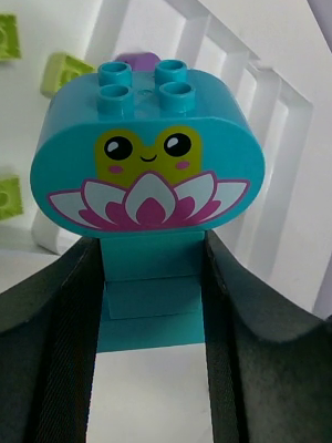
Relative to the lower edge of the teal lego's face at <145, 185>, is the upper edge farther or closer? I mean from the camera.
Closer
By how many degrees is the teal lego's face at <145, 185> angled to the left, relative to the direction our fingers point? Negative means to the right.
-8
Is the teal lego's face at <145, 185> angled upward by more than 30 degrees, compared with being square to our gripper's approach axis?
No
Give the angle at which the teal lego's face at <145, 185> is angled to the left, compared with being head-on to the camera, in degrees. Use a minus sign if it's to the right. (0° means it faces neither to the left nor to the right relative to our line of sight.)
-6
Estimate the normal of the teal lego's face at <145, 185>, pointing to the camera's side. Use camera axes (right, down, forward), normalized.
[0.12, 0.67, -0.73]
